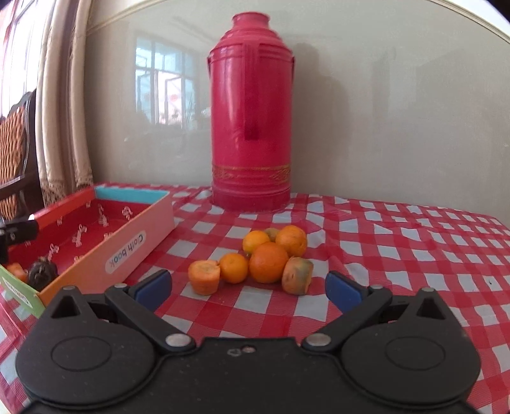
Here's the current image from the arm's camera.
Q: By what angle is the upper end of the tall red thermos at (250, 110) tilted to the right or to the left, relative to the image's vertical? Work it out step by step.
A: Ends: upper (248, 11); lower (252, 212)
Result: left by 1°
